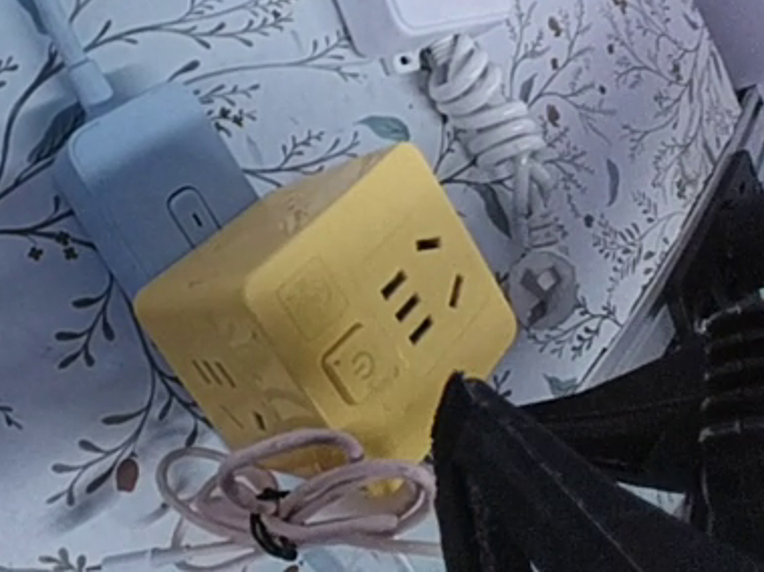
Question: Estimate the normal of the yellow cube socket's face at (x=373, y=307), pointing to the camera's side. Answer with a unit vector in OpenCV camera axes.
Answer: x=0.64, y=-0.09, z=-0.76

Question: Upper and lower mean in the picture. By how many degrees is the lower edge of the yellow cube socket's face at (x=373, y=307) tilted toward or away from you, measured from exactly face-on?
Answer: toward by 5°

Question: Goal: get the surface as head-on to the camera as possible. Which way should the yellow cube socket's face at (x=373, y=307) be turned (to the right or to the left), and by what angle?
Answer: turn it left by 39°

